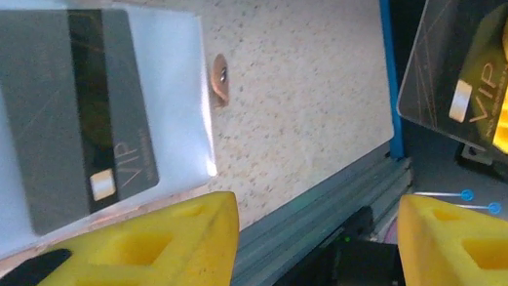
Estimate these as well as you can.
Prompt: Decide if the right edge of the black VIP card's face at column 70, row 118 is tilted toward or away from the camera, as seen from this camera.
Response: away

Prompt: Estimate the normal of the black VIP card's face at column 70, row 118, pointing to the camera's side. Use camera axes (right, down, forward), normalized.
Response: (0.74, 0.03, -0.67)

